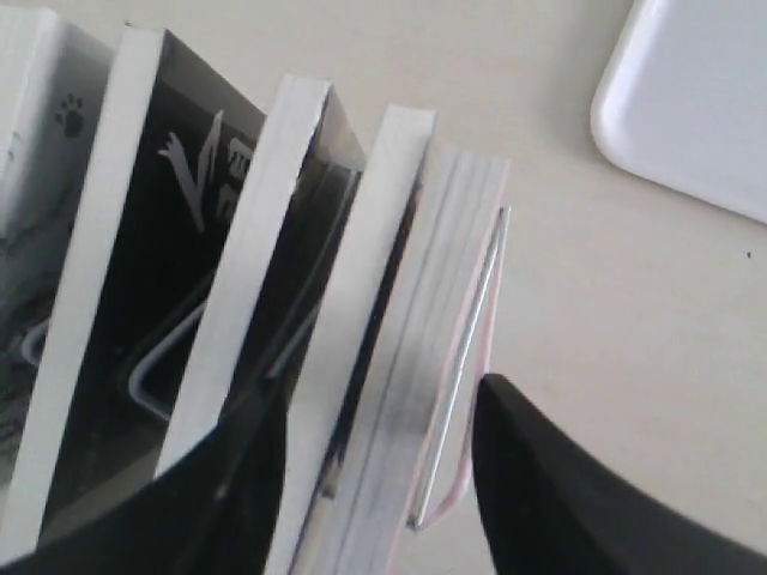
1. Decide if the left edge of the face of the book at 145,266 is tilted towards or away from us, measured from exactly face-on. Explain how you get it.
Normal (right, down, forward): x=0.96, y=0.27, z=-0.09
Result: towards us
